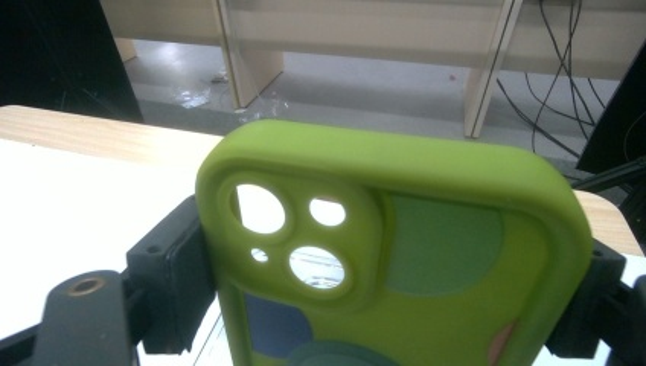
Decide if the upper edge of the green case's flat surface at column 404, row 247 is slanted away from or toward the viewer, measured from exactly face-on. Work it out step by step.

Normal (right, down, forward): (-0.22, 0.44, -0.87)
Result: Toward.

